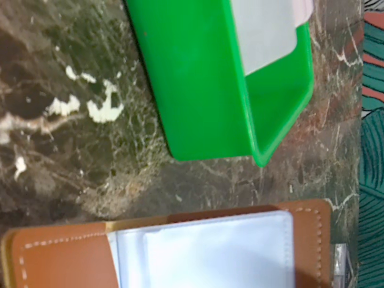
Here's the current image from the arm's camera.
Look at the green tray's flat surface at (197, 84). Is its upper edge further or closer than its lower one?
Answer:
closer
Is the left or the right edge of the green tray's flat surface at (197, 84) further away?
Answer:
the left edge
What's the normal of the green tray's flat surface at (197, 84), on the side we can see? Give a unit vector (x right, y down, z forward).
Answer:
[-0.56, 0.39, -0.73]
